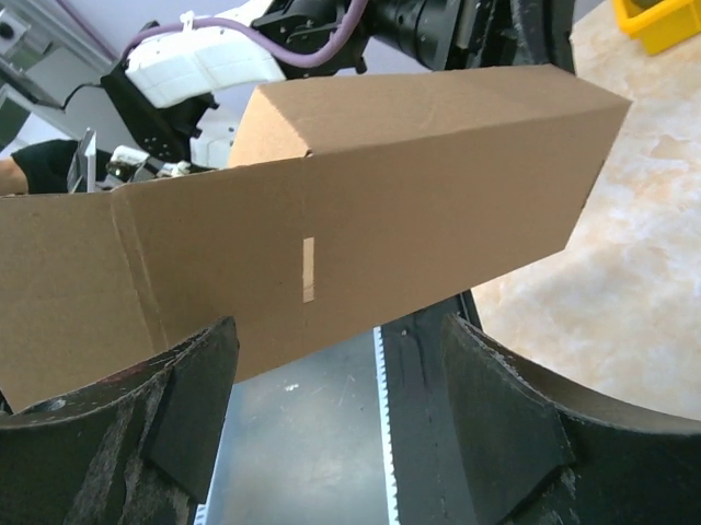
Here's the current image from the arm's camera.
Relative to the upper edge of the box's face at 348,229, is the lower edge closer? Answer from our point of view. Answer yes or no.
no
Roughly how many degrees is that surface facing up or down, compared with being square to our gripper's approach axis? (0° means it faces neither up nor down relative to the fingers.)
up by 10 deg
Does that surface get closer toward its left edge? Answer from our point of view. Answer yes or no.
yes
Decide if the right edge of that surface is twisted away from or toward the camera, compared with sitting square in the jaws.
away
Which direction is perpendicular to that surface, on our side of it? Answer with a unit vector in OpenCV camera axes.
x=0.51, y=0.56, z=-0.66
